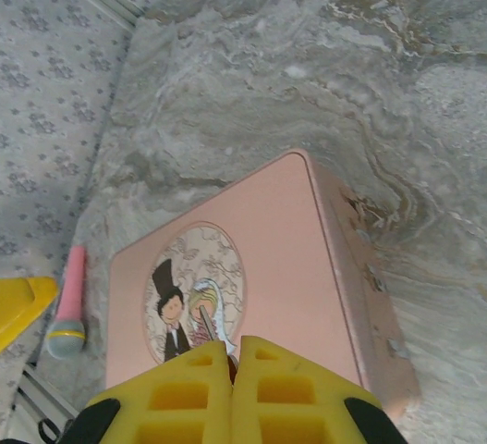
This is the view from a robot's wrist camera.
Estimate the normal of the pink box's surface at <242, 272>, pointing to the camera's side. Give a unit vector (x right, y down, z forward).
(-0.64, -0.27, -0.72)

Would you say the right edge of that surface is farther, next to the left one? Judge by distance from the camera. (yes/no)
no

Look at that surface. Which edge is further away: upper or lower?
upper

